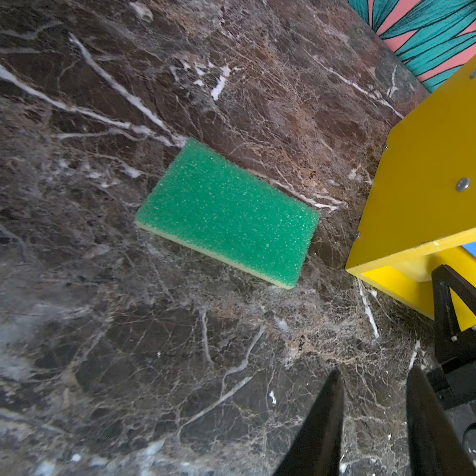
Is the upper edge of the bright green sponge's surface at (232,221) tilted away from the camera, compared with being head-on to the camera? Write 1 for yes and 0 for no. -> 1
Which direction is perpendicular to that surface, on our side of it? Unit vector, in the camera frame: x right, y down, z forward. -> [0.18, -0.23, -0.96]
